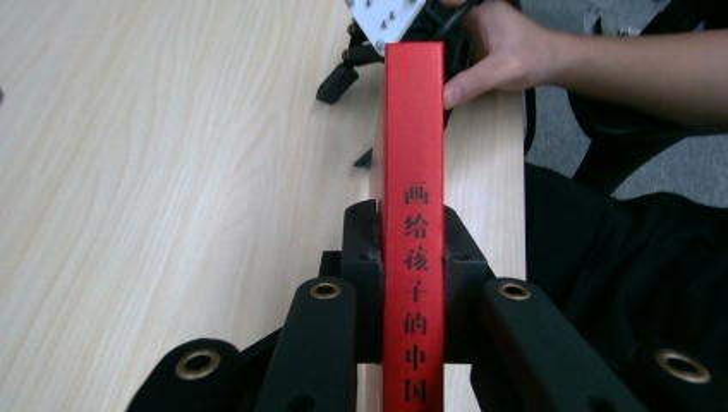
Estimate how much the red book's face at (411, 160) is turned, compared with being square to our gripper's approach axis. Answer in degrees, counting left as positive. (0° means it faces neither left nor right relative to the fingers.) 0
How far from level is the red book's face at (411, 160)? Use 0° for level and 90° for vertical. 18 degrees
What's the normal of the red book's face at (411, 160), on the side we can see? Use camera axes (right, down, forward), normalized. [0.00, -0.08, -1.00]
